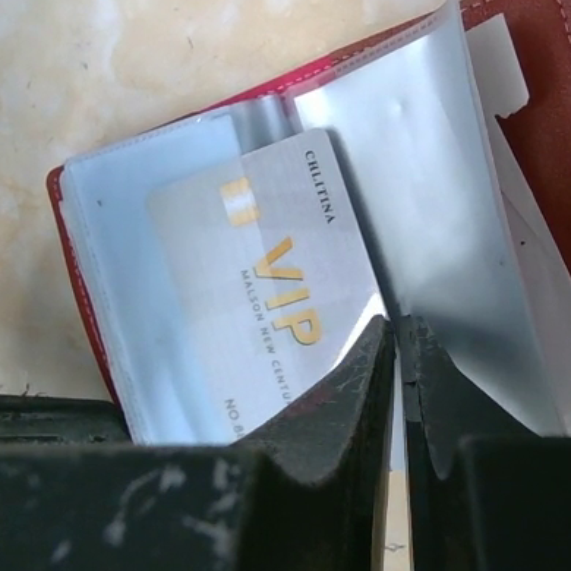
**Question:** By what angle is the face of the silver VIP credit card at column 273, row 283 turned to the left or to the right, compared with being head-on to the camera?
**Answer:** 29 degrees left

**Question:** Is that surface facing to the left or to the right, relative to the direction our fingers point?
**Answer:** left

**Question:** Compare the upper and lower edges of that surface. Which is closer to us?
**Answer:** upper

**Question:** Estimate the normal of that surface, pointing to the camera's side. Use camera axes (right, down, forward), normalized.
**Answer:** [-0.46, 0.19, -0.87]

